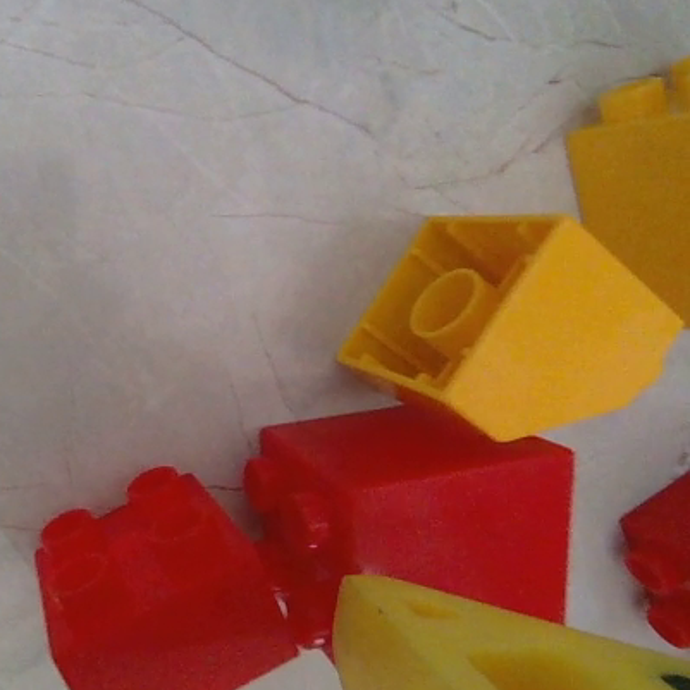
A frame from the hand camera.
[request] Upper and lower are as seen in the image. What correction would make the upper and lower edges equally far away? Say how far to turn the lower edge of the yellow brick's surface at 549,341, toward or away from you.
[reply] turn it toward me by 13 degrees
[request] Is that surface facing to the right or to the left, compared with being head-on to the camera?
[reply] to the right
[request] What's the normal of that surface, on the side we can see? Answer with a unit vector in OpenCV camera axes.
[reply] (0.48, 0.17, -0.86)
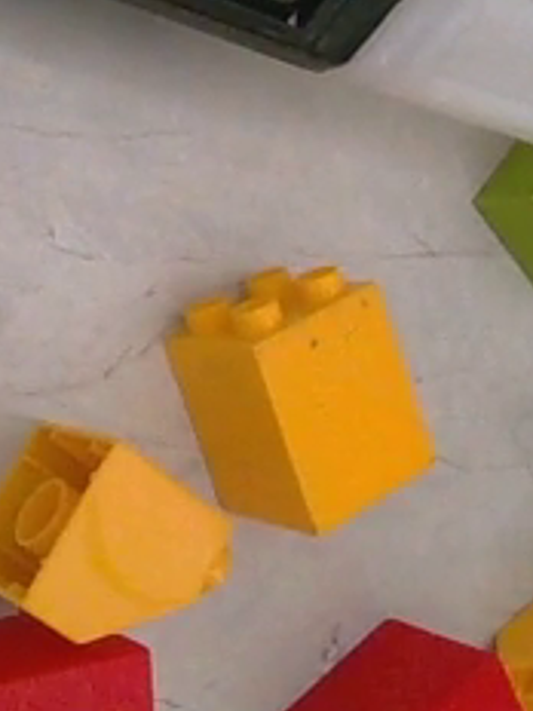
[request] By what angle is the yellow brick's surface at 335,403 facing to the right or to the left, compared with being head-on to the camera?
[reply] to the right by 38 degrees
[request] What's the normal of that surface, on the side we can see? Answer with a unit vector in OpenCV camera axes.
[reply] (0.57, 0.04, -0.82)
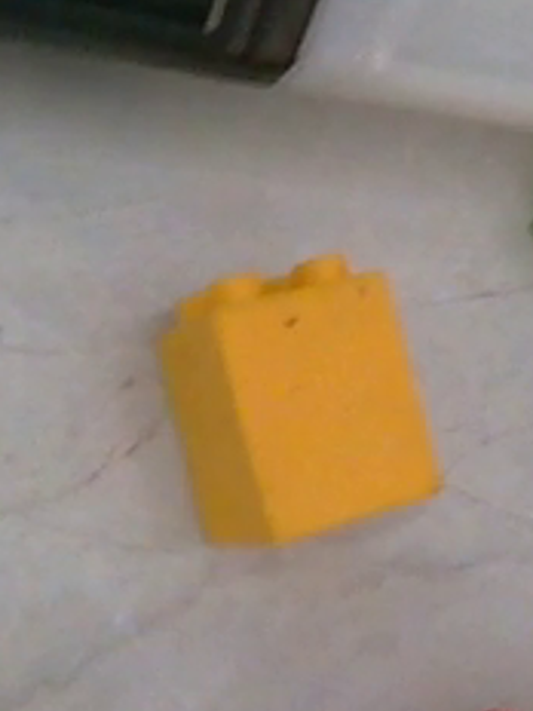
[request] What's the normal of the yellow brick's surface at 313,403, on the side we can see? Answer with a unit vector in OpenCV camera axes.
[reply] (0.37, -0.15, -0.92)
